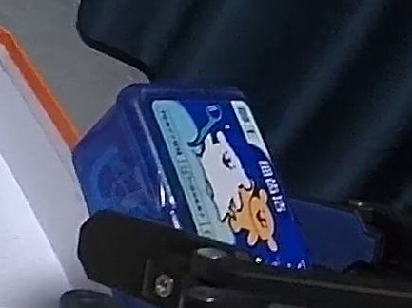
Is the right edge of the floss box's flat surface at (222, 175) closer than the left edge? No.
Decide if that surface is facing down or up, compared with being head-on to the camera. Up.
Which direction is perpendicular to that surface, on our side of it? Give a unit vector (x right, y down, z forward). (0.67, -0.48, -0.57)
